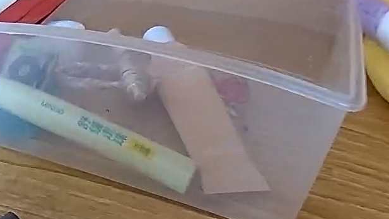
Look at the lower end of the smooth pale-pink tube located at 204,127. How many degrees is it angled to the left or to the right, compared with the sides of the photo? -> 29° right
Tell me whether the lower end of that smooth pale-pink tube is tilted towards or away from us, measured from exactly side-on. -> away
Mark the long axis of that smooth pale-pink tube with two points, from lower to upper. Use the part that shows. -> 245,203 and 161,52
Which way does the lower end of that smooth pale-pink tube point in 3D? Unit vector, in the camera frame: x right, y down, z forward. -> (0.44, 0.80, 0.40)
